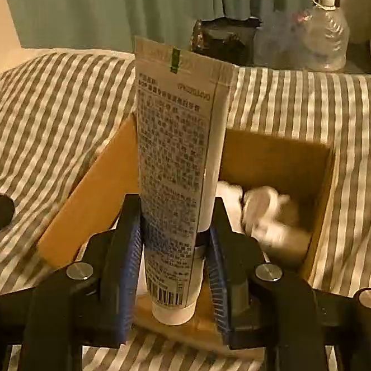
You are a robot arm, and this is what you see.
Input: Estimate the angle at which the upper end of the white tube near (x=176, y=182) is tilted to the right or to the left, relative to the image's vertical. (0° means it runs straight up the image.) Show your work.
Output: Ends: upper (x=184, y=39); lower (x=167, y=325)
Result: 3 degrees to the right
